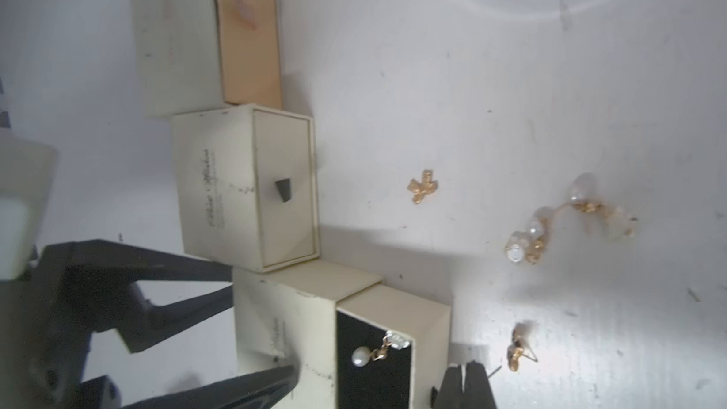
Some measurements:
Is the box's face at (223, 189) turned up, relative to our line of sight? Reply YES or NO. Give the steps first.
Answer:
Normal (right, down, forward): x=-0.62, y=0.10, z=-0.78
Result: NO
